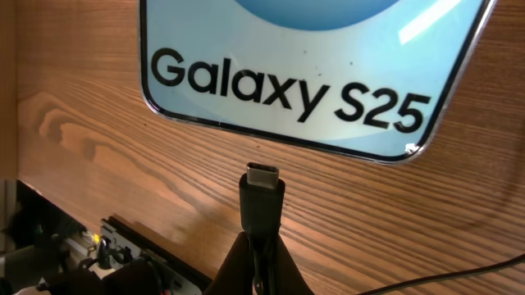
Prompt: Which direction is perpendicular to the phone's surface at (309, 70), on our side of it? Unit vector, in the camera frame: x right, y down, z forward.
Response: x=-0.13, y=0.34, z=-0.93

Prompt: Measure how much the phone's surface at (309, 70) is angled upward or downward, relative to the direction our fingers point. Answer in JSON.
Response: {"direction": "up", "degrees": 4}

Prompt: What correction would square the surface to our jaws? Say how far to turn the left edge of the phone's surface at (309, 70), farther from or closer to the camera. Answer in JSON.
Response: {"turn": "closer", "degrees": 8}

